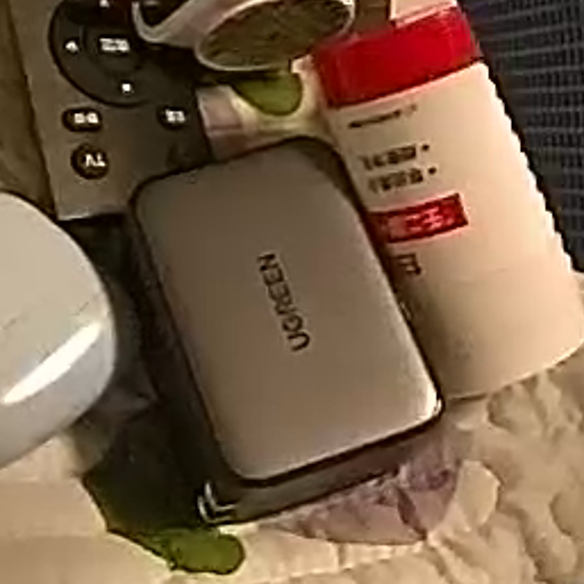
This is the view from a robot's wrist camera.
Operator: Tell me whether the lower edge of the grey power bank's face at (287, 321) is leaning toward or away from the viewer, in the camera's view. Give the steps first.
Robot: Normal (right, down, forward): x=0.09, y=-0.31, z=-0.95
Result: Toward.
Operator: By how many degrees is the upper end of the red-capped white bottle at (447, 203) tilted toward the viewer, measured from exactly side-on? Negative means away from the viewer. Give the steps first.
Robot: Ends: upper (382, 19); lower (510, 386)
Axis, lower to upper (right, down, forward): x=-0.32, y=-0.94, z=-0.16
Result: 8
